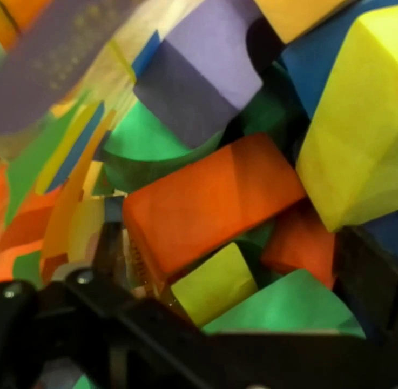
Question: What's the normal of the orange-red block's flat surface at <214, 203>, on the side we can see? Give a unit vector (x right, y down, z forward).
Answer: (0.06, -0.32, -0.94)

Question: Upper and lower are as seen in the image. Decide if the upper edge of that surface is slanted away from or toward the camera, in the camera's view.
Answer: away

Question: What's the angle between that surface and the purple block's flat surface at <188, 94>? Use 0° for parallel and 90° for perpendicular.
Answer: 57 degrees

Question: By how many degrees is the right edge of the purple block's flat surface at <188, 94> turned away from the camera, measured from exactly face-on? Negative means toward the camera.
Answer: -26

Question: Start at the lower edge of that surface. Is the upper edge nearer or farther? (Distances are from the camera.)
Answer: nearer

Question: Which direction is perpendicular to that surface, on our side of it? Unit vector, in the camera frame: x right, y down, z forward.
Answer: (-0.40, 0.49, -0.77)

